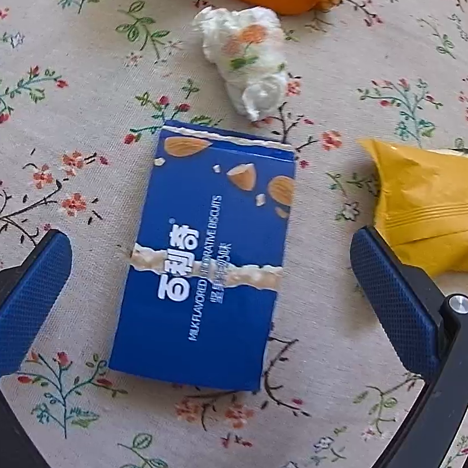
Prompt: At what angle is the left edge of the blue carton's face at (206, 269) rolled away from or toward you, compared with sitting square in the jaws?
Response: toward me by 4°

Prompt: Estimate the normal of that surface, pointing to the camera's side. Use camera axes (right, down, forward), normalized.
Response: (0.13, -0.12, -0.98)

